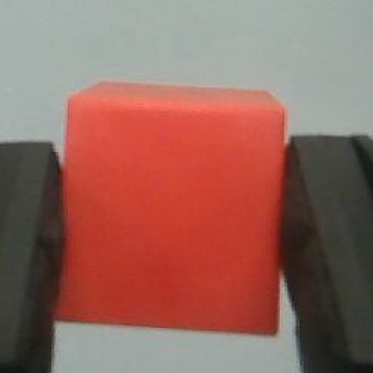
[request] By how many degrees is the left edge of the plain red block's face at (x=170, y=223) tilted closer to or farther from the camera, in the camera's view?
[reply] 1° farther
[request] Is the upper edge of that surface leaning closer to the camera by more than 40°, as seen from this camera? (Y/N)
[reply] N
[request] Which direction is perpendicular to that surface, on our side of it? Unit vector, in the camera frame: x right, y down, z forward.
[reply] [0.00, 0.30, -0.96]
